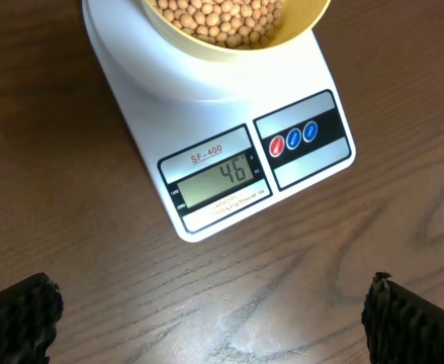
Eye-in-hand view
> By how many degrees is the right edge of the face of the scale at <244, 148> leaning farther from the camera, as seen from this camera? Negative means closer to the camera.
21
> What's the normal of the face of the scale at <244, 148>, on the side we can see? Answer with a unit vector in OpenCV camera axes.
[0.29, 0.06, -0.96]
